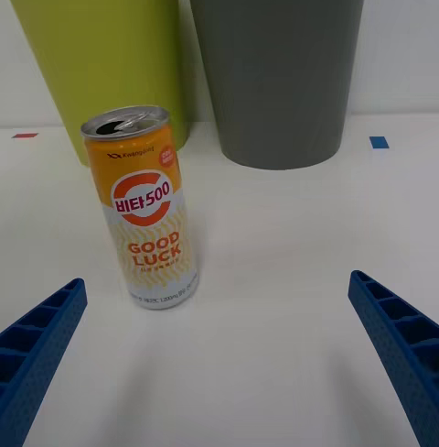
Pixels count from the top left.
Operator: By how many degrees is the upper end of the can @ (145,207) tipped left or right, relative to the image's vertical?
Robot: 13° left
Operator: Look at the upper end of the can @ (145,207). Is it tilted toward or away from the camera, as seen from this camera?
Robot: toward the camera
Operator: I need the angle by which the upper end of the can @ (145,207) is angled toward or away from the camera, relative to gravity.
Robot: 1° toward the camera
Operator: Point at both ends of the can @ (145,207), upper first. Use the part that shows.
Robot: (123,108) and (168,307)
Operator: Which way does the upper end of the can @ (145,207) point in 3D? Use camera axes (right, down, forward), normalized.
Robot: (-0.08, -0.80, -0.59)
